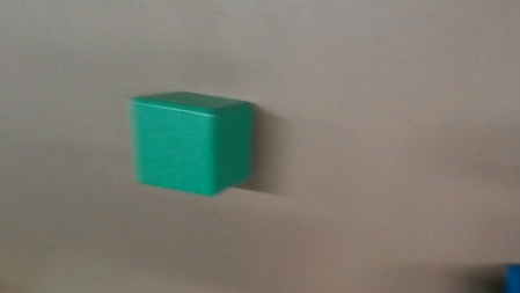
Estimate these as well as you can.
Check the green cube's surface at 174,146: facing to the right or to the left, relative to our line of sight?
left

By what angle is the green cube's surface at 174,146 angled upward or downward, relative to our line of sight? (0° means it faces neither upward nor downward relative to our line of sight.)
13° down

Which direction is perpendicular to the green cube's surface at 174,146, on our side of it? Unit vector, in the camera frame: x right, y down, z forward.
(-0.37, 0.18, -0.91)

